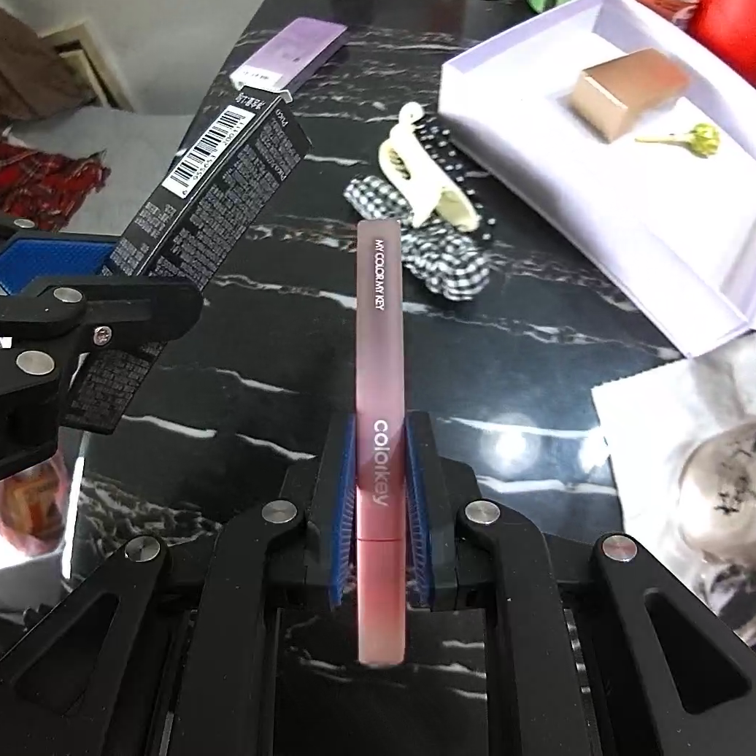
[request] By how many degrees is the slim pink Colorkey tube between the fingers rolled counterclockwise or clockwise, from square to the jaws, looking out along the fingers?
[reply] 0°
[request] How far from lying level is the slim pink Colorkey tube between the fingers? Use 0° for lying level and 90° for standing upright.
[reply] 5°
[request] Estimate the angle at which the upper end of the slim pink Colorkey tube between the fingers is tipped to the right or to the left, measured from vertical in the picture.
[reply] 0°
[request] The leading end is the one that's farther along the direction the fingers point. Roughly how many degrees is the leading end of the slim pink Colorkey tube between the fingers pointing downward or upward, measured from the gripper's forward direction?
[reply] up by 59°
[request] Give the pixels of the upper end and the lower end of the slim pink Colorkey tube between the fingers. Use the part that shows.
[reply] (379, 220) and (381, 665)
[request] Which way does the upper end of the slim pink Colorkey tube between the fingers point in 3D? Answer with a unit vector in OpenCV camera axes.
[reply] [0.00, -0.99, 0.12]
